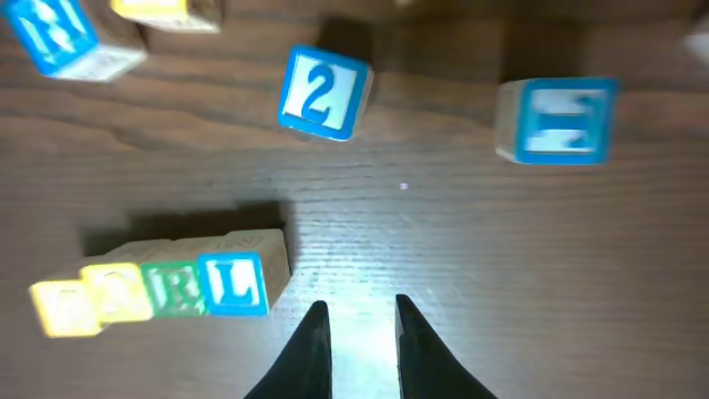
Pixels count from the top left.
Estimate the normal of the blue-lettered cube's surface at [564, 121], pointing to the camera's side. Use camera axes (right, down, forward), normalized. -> [-0.12, 0.25, -0.96]
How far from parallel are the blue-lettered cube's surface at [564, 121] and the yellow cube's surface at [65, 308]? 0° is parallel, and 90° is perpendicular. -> 1 degree.
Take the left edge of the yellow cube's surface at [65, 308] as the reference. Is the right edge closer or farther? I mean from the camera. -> Closer.
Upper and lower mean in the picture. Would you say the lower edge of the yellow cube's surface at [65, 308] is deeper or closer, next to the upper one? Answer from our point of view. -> Deeper.
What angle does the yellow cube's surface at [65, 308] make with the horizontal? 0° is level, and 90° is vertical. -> 1 degree.
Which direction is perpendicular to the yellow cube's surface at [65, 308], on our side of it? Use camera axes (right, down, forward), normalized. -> [-0.13, 0.24, -0.96]
